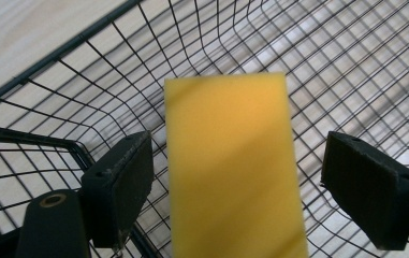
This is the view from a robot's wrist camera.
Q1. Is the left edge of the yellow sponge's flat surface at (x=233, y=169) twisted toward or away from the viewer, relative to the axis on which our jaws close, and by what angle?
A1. 0 degrees.

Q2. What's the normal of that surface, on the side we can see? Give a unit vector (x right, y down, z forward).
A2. [-0.06, -0.17, -0.98]

